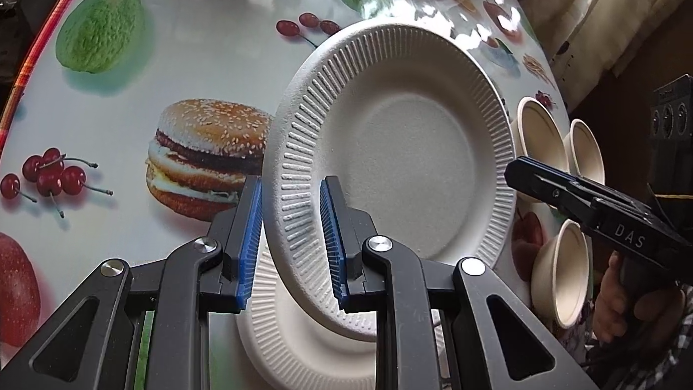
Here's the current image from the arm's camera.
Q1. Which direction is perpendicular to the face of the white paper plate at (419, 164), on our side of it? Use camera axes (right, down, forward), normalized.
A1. (0.47, 0.03, -0.88)

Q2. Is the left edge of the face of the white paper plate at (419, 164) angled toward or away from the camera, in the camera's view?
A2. Toward.

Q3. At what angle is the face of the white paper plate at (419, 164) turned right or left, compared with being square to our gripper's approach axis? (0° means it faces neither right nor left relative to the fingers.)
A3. 19° right.

